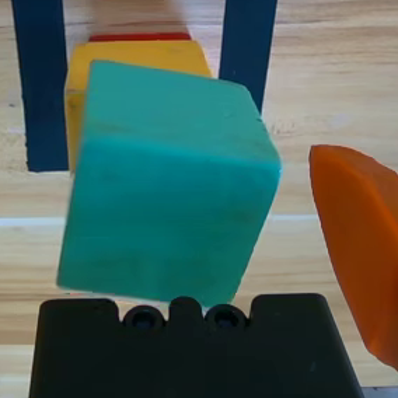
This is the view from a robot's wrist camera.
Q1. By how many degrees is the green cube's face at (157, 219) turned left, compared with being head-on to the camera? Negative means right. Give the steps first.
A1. Normal (right, down, forward): (0.10, 0.54, -0.84)
Result: -2

